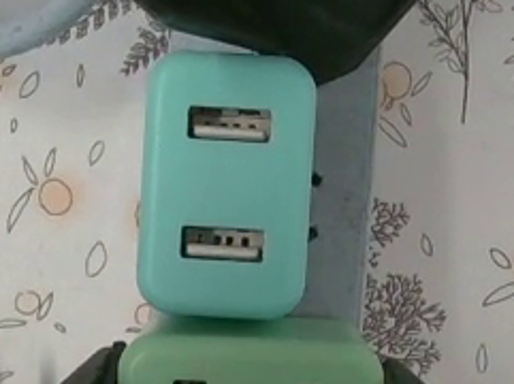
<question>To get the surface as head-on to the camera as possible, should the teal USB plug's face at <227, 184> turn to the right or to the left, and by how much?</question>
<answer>0°.</answer>
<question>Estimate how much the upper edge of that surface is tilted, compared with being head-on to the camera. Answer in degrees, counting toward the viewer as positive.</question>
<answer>-3</answer>
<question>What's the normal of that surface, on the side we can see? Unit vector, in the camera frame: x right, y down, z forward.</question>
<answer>x=0.03, y=-0.05, z=-1.00</answer>
